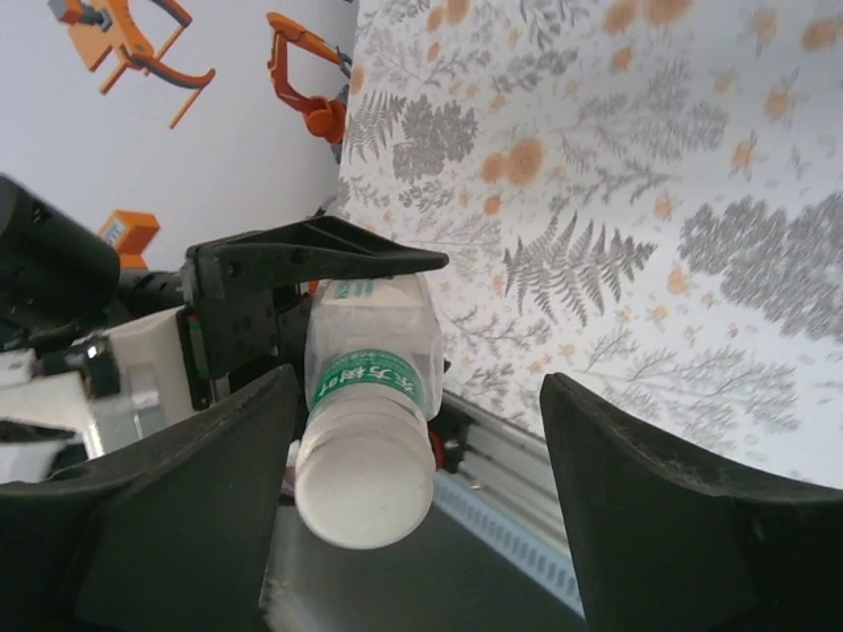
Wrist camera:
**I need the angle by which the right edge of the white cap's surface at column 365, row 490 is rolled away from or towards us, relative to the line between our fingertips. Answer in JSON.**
{"direction": "away", "degrees": 3}

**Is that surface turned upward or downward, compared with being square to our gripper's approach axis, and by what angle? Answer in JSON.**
{"direction": "up", "degrees": 34}

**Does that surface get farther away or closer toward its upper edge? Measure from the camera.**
Closer

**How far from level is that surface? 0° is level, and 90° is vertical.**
55°

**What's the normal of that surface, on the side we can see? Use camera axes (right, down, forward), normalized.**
x=0.04, y=0.27, z=-0.96

